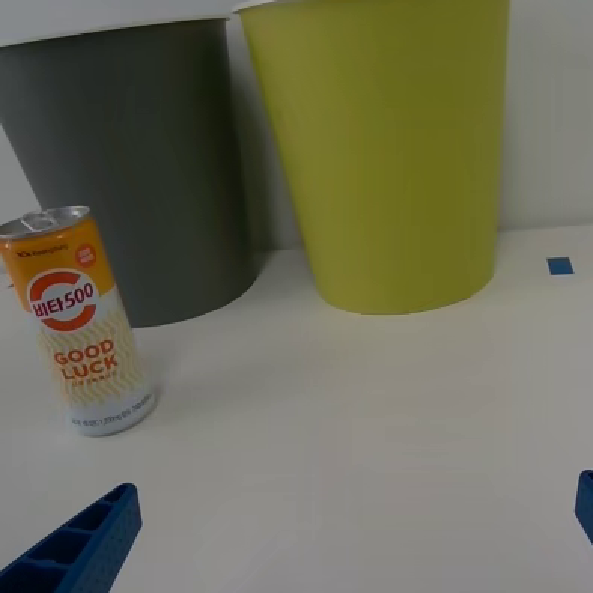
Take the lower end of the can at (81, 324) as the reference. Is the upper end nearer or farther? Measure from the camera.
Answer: Nearer
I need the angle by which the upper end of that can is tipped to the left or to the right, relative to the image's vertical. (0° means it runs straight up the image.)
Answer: Left by 19 degrees
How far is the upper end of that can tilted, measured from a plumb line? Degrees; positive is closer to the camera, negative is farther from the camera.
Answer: 0
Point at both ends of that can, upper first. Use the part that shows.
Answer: (42, 211) and (119, 431)
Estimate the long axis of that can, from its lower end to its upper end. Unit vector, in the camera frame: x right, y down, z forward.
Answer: [-0.15, -0.91, -0.38]
